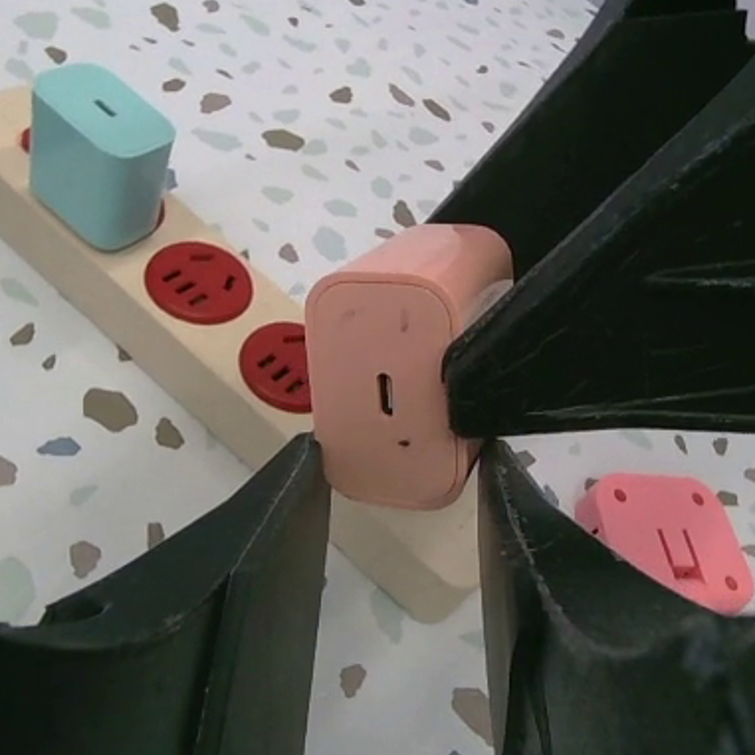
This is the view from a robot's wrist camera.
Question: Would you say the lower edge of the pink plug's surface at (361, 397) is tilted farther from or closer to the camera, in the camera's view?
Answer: Farther from the camera.

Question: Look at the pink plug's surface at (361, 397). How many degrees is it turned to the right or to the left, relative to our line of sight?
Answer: To the left by 22°.

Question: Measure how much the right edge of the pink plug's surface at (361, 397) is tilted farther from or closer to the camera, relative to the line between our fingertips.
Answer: Closer to the camera by 16°.

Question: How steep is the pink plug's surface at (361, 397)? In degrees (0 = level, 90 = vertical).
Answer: 69°.

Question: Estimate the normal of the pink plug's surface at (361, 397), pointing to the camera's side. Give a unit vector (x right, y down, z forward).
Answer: (-0.34, 0.34, -0.88)

